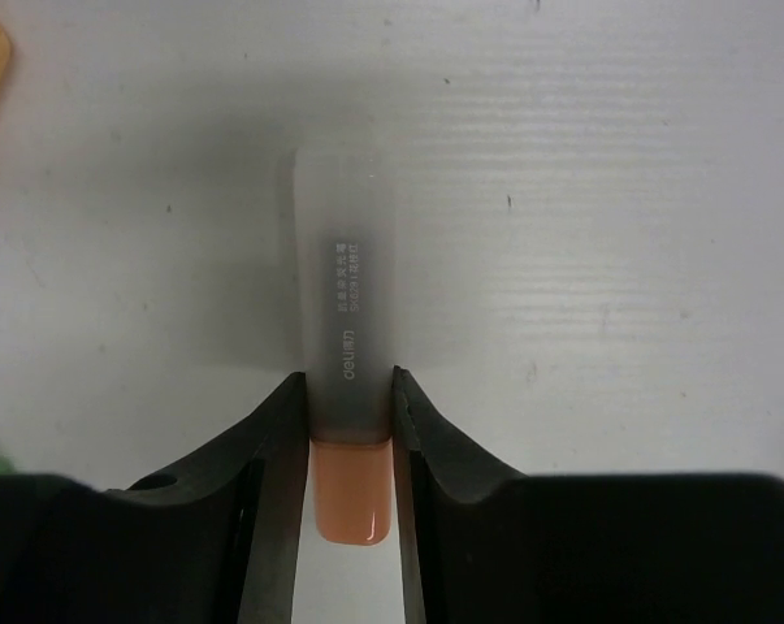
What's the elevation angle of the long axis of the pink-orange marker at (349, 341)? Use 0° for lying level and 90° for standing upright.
11 degrees

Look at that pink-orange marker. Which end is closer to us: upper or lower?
the upper end

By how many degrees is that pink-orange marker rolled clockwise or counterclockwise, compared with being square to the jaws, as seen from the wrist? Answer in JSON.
{"direction": "clockwise", "degrees": 2}

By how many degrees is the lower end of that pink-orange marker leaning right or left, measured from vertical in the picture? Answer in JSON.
{"direction": "none", "degrees": 0}

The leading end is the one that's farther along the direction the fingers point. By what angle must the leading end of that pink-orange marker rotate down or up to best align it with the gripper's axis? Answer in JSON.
{"turn": "down", "degrees": 57}

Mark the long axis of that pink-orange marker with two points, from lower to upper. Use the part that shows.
(350, 544) and (349, 144)

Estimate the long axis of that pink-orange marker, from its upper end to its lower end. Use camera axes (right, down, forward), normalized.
(-0.02, 0.96, 0.28)

